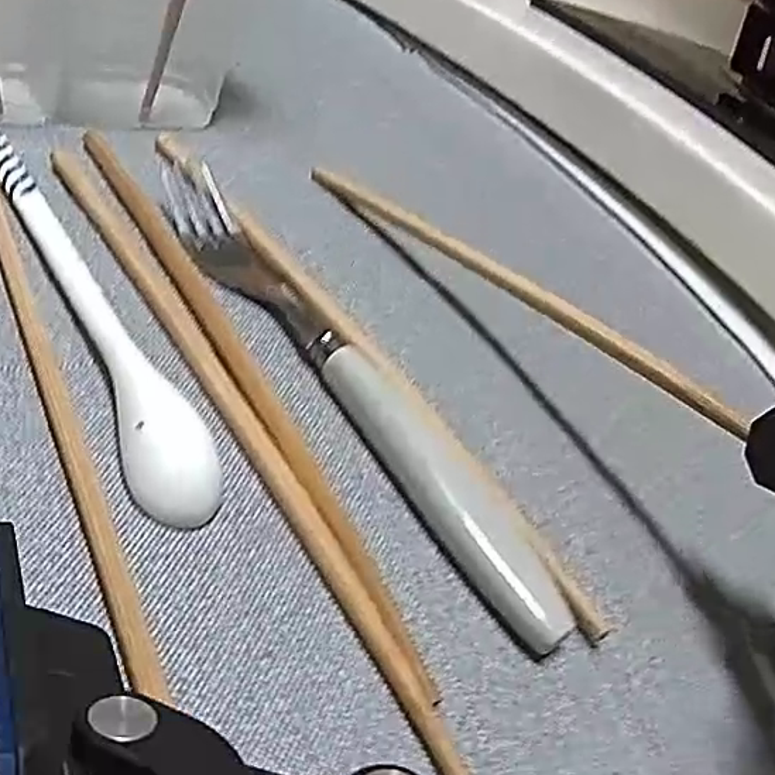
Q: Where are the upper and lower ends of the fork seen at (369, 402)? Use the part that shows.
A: (153, 176) and (565, 640)
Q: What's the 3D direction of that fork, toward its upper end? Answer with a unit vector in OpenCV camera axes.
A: (-0.59, -0.61, 0.53)
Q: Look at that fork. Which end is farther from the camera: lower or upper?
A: upper
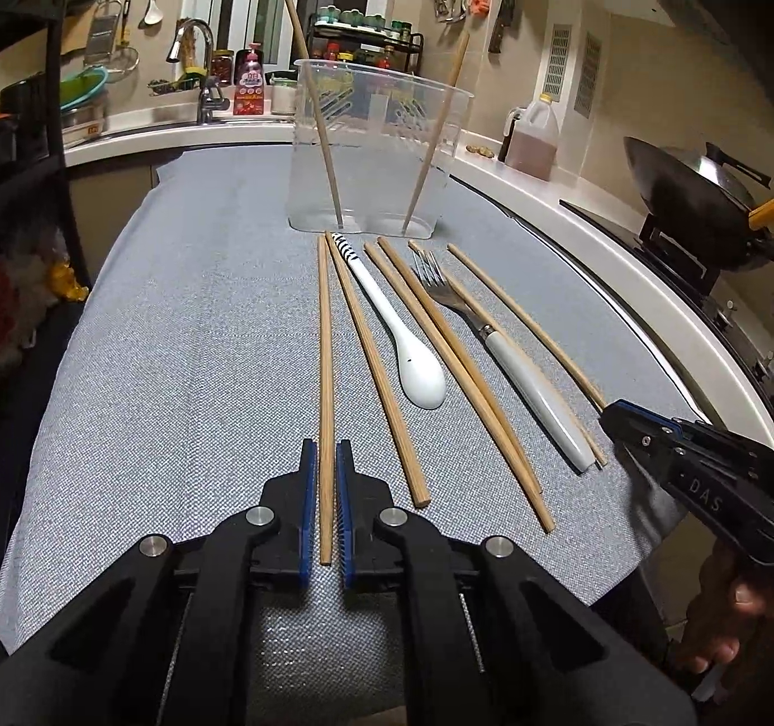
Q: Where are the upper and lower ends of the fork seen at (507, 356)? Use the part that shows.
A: (408, 258) and (592, 464)
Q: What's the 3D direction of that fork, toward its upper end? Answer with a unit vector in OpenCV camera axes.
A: (-0.40, -0.64, 0.66)
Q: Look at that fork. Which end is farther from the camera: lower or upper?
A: upper
